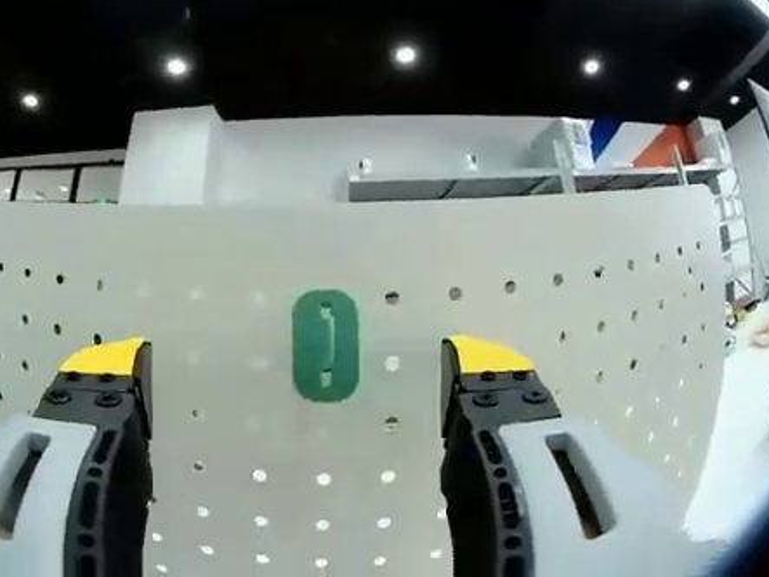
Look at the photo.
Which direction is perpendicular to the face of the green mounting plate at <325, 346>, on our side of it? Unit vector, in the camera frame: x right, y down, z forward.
(0.13, -0.05, -0.99)
